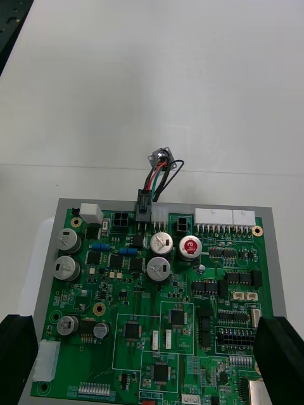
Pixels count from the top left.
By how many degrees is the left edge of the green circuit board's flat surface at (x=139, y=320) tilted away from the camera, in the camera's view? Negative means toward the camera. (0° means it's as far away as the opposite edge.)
4

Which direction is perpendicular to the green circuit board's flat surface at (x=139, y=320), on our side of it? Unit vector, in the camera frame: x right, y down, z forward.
(-0.03, -0.39, -0.92)

